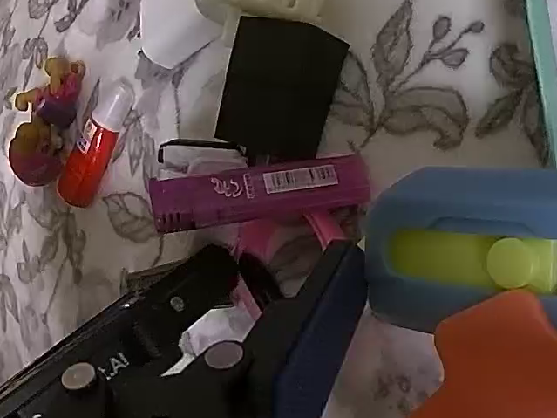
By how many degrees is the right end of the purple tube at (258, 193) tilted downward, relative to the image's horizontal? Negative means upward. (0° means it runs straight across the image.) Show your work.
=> Ends: right (367, 174); left (151, 210)
Result: -9
